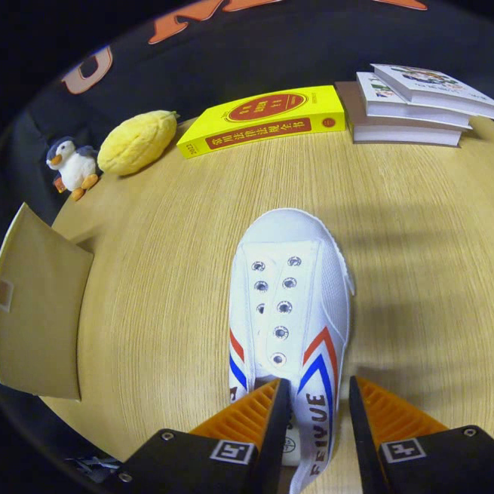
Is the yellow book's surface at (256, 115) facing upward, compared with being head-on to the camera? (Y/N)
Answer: Y
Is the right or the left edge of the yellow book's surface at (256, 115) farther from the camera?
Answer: Left
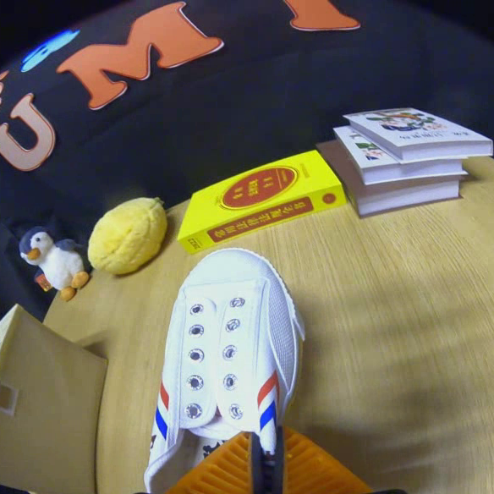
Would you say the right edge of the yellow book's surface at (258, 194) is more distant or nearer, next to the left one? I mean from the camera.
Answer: Nearer
